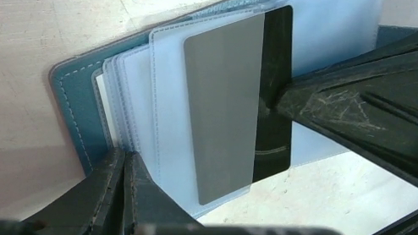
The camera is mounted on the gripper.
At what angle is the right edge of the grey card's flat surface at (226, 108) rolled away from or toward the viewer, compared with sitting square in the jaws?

away by 26°

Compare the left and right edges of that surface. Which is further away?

right

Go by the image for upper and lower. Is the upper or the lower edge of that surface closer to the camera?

upper

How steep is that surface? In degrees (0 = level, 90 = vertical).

4°

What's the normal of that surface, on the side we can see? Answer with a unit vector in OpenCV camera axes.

[0.58, 0.40, -0.71]

